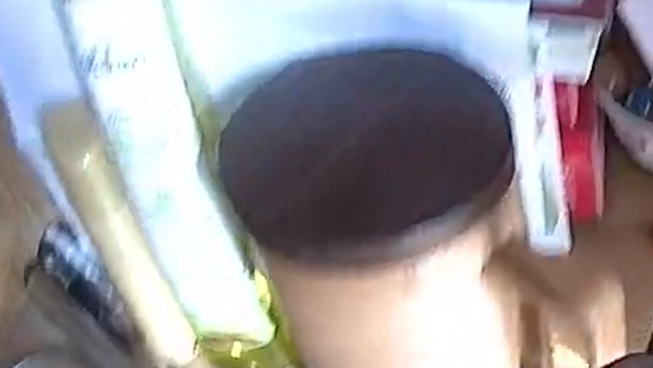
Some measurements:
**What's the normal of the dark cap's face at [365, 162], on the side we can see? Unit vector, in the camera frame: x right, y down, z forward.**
[-0.26, -0.72, -0.64]

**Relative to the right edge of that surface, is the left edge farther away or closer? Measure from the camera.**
farther away

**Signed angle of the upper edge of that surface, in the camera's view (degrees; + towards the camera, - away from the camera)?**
-49

